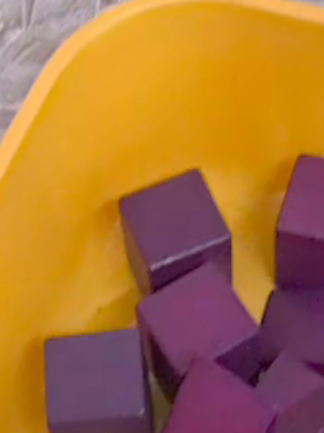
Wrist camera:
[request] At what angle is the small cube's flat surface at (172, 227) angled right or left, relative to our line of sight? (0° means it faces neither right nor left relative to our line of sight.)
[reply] 5° left
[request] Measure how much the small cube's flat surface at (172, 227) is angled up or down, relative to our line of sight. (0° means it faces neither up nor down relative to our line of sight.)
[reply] 39° up
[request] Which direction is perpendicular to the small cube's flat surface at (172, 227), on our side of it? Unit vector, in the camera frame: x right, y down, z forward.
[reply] x=-0.07, y=-0.63, z=-0.77
